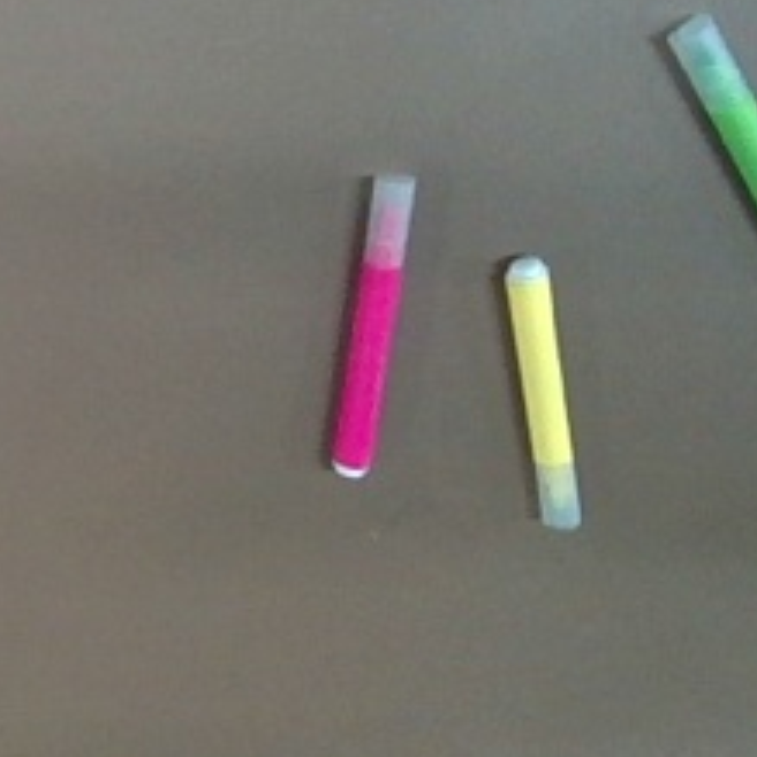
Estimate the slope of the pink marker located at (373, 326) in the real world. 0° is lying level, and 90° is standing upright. 1 degree
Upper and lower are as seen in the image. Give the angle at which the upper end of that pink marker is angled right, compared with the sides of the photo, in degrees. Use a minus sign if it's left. 9
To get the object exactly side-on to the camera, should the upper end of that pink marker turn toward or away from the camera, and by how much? turn it away from the camera by 21 degrees
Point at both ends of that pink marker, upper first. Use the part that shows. (397, 174) and (349, 476)
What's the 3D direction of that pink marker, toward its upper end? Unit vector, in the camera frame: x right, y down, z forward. x=0.14, y=-0.91, z=-0.39
